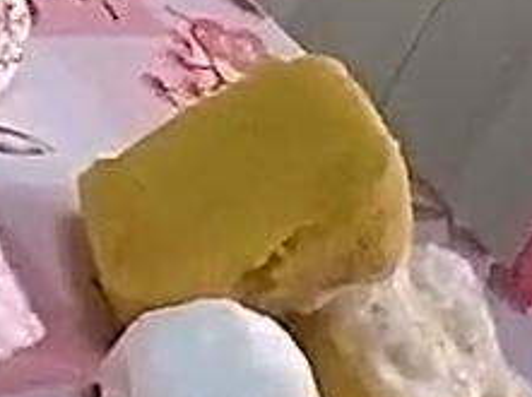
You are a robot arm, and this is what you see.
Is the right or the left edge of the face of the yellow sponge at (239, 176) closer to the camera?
right

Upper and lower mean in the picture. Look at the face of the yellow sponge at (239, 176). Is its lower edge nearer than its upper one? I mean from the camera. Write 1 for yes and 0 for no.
1

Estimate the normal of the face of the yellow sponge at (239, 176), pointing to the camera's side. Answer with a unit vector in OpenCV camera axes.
(-0.26, -0.63, -0.73)

